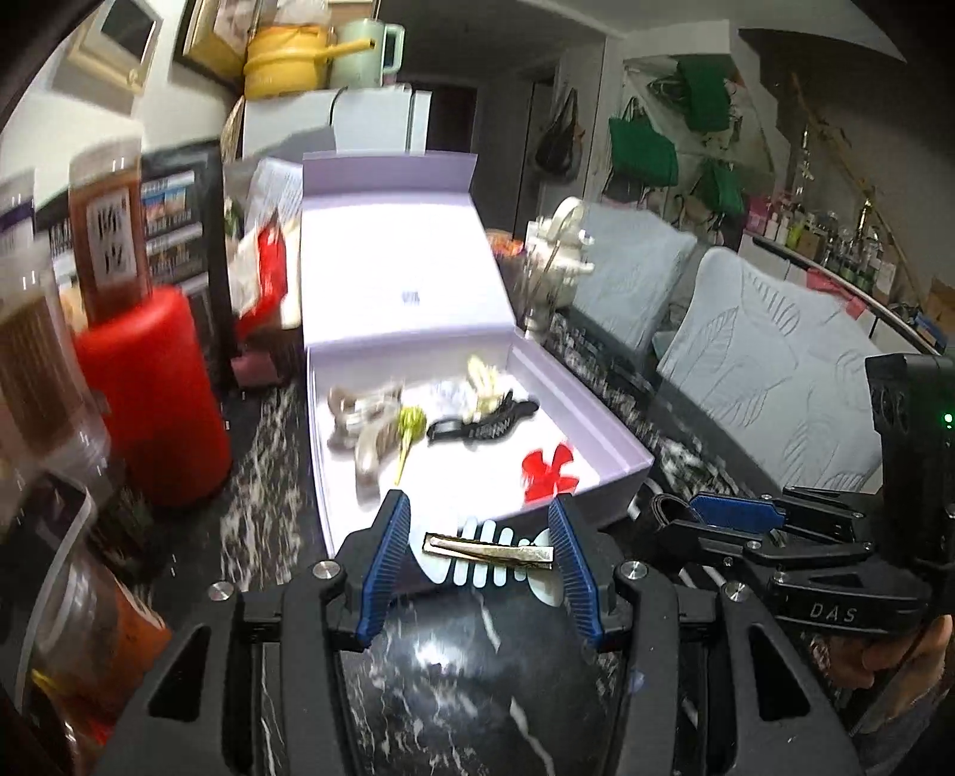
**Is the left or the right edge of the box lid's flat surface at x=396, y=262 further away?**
Right.

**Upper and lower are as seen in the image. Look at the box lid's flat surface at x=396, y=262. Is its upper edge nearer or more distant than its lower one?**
More distant.

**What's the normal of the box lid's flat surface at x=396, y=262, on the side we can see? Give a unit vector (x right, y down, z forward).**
x=0.31, y=-0.35, z=-0.88

